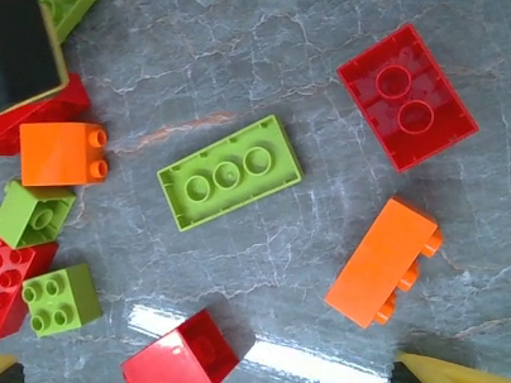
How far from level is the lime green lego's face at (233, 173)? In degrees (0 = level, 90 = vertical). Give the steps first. Normal (right, down, forward): x=-0.31, y=0.06, z=-0.95
Up: x=-0.30, y=0.04, z=-0.95
Result: 1°
